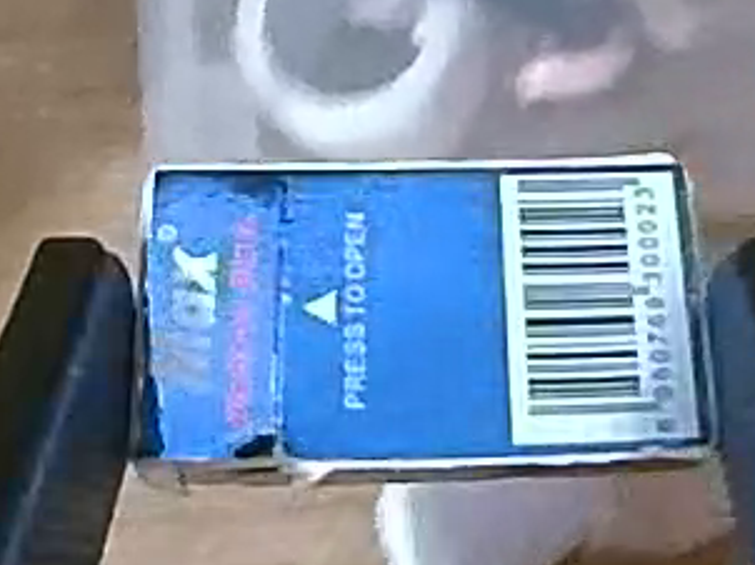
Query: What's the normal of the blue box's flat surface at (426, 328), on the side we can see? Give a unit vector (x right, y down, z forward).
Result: (0.00, -0.38, -0.93)
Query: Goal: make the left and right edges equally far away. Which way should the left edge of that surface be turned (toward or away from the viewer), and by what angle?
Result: Turn it away from the viewer by 2 degrees.
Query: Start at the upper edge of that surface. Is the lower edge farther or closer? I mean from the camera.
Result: Closer.
